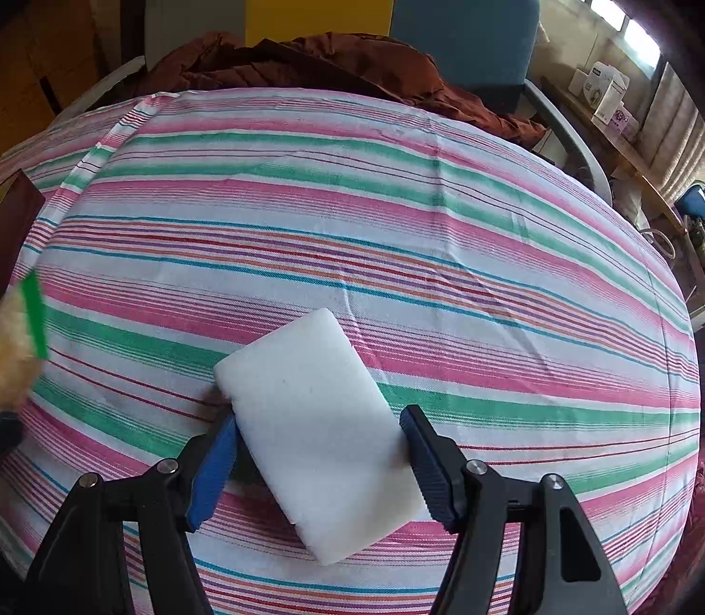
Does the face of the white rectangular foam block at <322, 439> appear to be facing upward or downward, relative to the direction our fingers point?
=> Upward.
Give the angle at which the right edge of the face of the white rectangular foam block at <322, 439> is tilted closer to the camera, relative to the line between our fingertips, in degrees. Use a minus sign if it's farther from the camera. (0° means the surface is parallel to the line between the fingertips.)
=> 0
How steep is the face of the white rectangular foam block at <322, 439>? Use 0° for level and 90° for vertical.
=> 3 degrees.
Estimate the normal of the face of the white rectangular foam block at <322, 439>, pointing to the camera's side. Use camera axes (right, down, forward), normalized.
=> x=0.10, y=-0.38, z=-0.92
